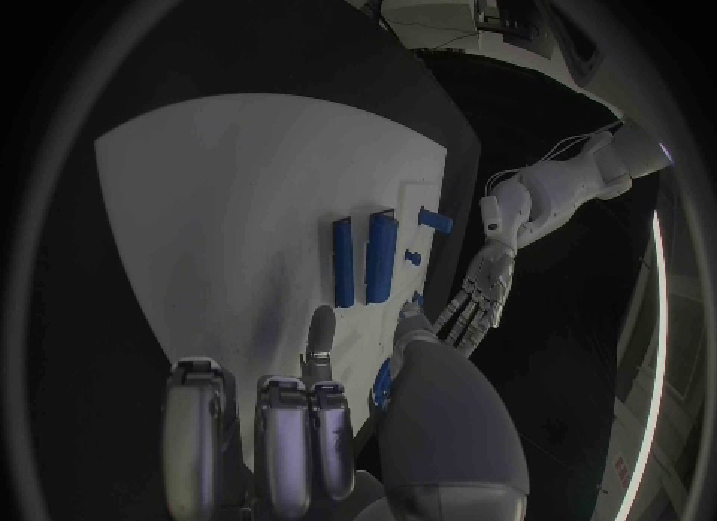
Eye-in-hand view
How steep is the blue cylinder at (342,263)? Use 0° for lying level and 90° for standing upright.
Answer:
2 degrees
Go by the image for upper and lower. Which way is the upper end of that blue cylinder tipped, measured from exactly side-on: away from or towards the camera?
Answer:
towards
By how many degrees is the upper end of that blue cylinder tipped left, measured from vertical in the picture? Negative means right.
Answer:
0
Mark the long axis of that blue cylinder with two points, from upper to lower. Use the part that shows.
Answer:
(342,218) and (342,306)
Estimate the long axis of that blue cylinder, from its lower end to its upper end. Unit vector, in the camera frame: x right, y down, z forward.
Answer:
[0.03, -0.95, -0.32]
